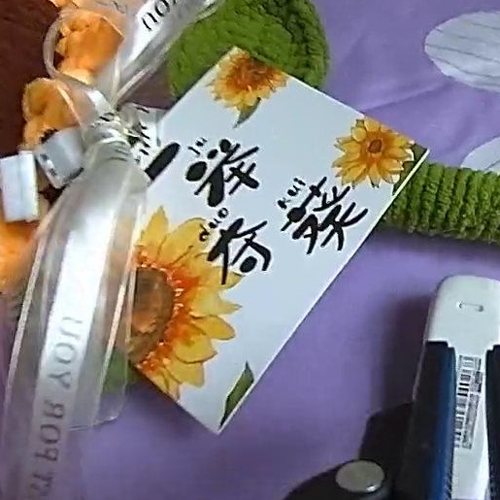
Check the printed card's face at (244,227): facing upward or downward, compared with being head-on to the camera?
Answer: upward
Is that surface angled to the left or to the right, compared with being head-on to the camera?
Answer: to the left
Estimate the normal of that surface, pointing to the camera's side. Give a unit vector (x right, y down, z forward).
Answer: (-0.24, -0.41, -0.88)
